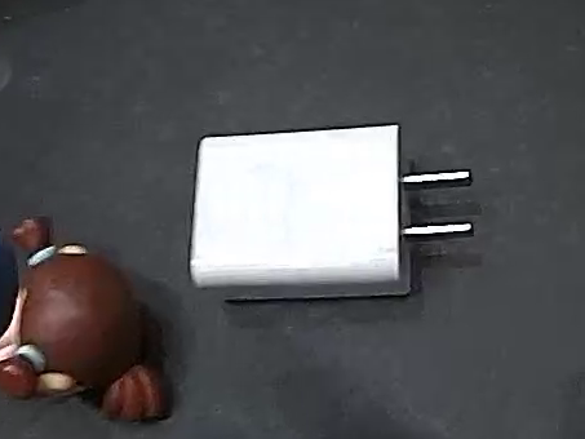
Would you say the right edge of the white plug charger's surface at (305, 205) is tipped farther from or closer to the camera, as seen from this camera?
closer to the camera
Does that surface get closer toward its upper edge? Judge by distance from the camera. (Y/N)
N
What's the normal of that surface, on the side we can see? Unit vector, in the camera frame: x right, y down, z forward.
[-0.28, -0.32, -0.91]
